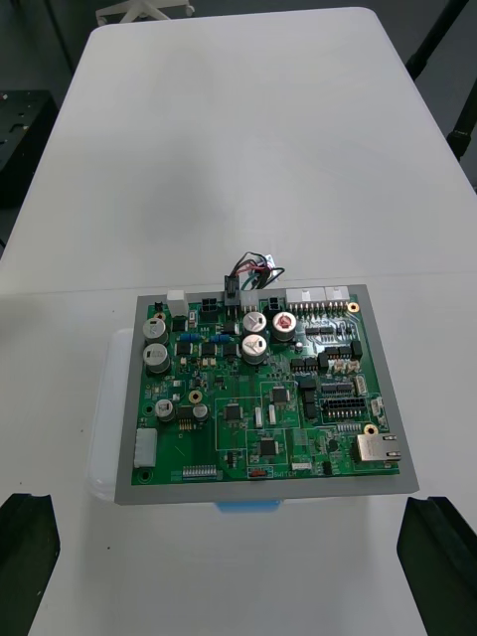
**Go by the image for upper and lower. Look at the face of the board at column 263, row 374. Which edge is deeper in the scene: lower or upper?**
Upper

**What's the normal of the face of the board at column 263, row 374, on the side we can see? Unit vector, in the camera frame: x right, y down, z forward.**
x=-0.04, y=-0.53, z=-0.85

